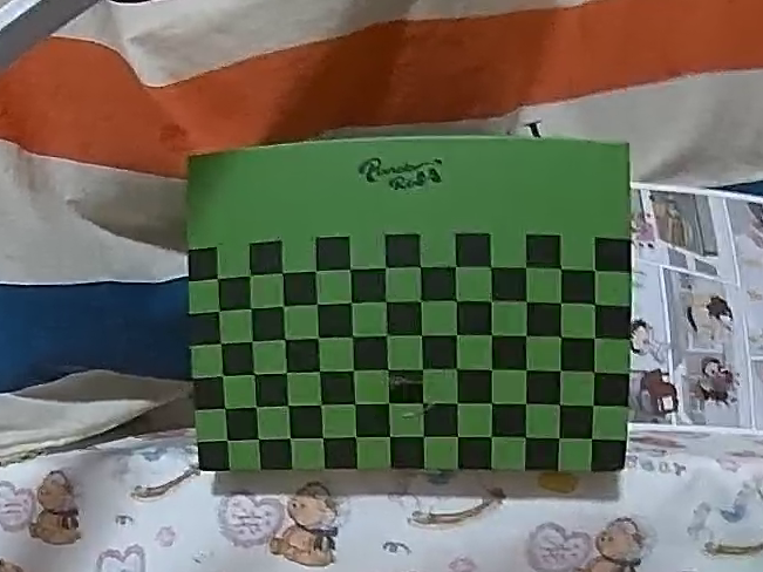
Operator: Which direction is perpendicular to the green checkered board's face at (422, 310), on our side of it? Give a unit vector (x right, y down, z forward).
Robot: (-0.10, -0.03, -0.99)
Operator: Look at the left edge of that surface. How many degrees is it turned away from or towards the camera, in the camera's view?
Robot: 2 degrees away from the camera
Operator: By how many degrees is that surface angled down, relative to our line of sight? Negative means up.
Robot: 0
